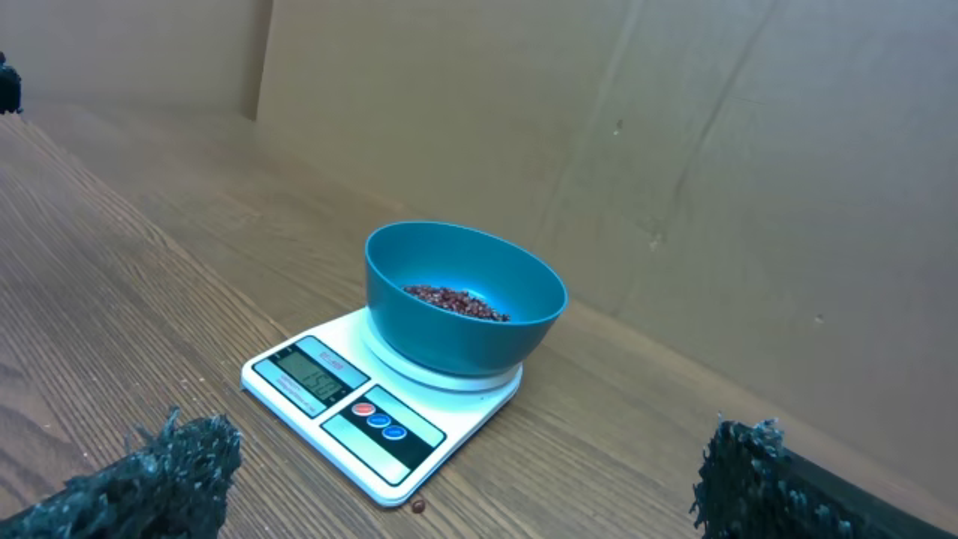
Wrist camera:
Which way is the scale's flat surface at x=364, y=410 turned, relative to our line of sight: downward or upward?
Up.
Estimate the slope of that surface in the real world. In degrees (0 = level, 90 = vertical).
7°.
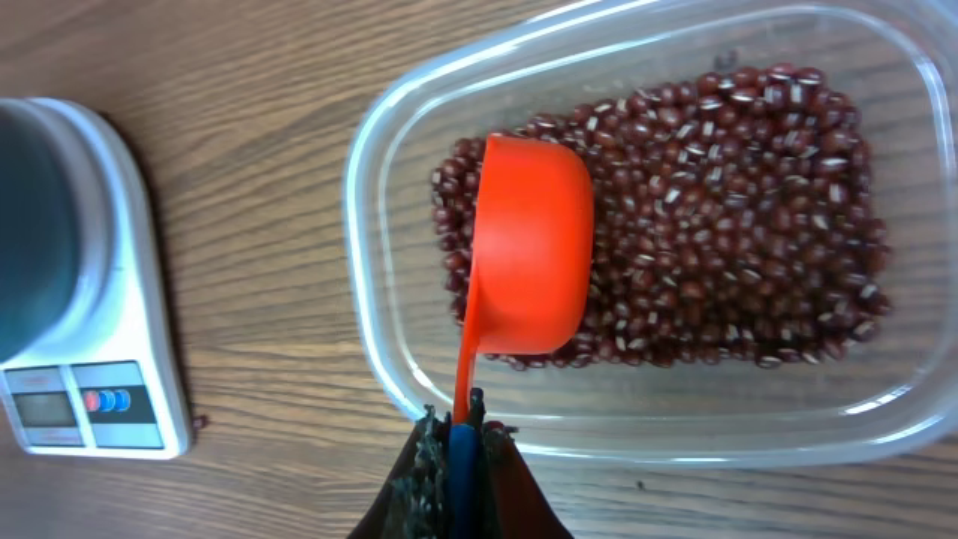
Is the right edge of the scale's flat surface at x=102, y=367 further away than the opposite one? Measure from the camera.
No.
